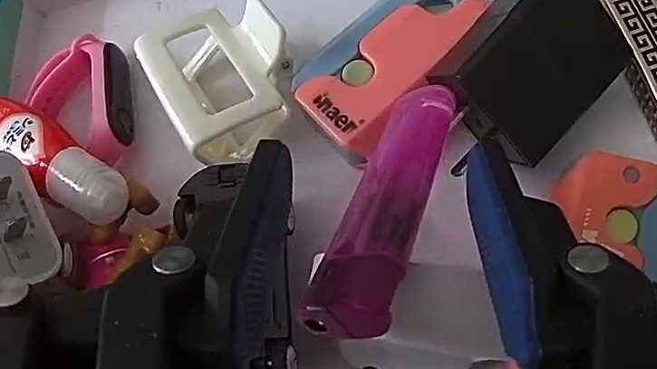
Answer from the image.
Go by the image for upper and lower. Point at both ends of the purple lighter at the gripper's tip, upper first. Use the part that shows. (431, 81) and (337, 339)
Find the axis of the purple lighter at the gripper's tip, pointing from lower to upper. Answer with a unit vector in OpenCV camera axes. (0.34, -0.70, 0.62)
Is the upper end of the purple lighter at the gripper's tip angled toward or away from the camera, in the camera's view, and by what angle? Away by 41 degrees.
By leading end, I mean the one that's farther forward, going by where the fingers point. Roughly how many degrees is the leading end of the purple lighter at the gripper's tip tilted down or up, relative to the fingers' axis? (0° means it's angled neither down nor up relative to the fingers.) Up by 15 degrees.
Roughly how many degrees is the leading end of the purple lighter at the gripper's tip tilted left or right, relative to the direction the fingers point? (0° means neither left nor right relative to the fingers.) Right by 17 degrees.
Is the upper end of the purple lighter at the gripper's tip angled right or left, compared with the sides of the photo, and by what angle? Right by 20 degrees.
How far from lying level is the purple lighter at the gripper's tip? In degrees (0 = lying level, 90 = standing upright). 27 degrees.
